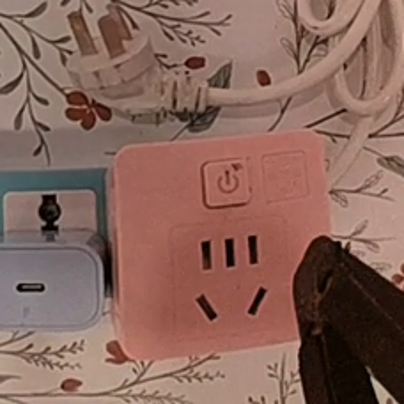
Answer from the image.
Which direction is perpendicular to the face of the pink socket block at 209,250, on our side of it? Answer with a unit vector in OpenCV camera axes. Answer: (0.19, -0.04, -0.98)
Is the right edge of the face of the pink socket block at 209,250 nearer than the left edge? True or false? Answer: false
